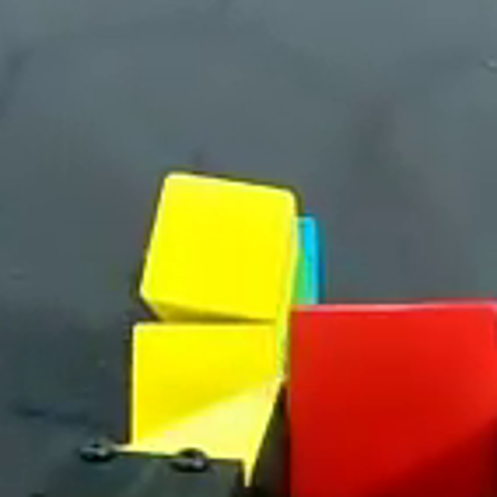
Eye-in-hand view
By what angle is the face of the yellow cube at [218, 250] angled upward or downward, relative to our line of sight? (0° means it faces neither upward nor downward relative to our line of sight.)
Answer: 16° up
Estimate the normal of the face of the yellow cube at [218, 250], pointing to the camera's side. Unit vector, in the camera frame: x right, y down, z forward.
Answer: x=-0.07, y=-0.28, z=-0.96
